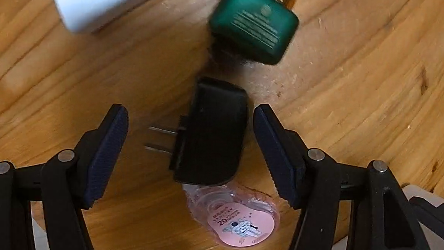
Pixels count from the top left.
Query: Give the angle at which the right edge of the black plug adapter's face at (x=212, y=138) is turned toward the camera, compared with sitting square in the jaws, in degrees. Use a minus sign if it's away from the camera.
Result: 2
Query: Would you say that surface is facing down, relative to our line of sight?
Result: Yes
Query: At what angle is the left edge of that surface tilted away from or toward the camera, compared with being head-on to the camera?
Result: Toward by 4 deg
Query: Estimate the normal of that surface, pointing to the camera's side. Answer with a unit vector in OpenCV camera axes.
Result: x=0.11, y=0.29, z=-0.95
